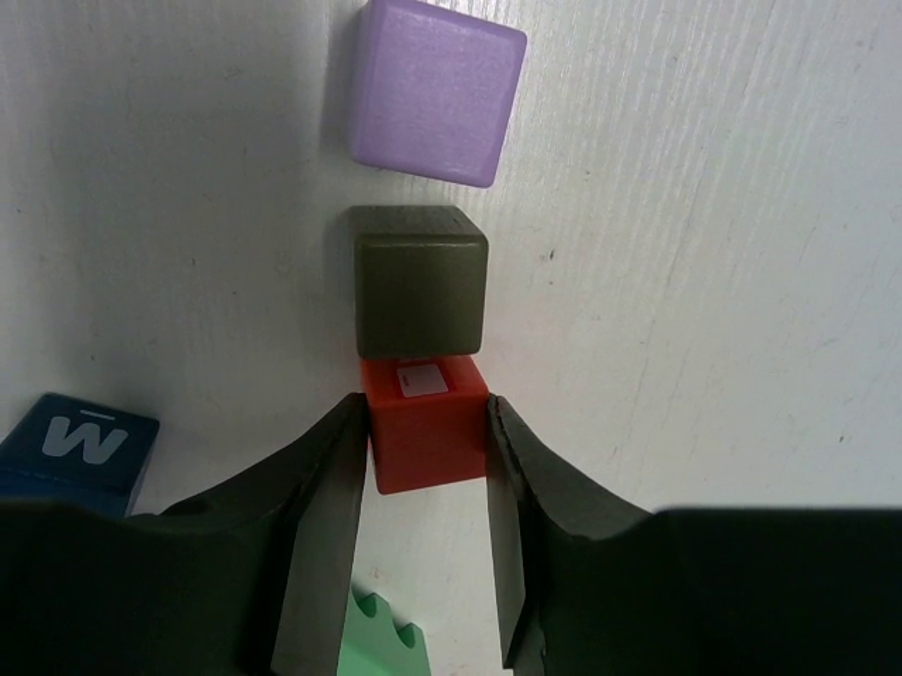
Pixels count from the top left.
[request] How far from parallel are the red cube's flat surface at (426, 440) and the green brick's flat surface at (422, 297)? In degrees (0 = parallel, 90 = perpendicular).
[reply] 1°
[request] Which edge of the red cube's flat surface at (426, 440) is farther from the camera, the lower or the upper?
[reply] The lower edge
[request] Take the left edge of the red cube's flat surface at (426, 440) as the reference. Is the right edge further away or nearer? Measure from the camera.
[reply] Further away
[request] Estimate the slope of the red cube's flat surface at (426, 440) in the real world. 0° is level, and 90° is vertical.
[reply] 2°
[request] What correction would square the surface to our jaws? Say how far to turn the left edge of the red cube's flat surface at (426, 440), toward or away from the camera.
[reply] Turn it away from the camera by 14°
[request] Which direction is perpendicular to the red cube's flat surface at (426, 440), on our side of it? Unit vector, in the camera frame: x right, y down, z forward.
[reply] x=0.24, y=0.42, z=-0.87
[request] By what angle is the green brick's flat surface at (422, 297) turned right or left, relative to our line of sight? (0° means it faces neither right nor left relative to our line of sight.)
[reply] Right by 11°
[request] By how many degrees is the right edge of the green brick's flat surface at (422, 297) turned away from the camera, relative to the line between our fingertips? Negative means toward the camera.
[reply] 13
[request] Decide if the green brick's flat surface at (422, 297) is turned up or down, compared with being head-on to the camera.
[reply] Down
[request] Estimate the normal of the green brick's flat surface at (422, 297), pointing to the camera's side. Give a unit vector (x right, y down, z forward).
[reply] x=0.22, y=0.43, z=-0.87
